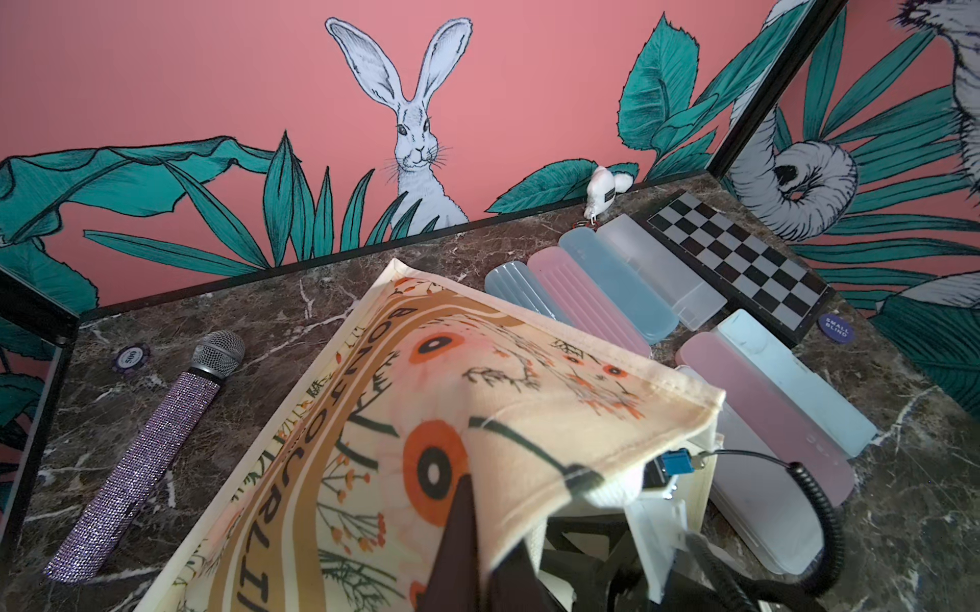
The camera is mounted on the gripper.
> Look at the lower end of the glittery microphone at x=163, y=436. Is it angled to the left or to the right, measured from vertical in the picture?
Left
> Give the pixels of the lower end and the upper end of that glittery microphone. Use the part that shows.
x=63, y=582 and x=233, y=333
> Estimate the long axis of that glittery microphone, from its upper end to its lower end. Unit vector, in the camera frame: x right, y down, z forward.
x=-0.24, y=0.83, z=-0.50
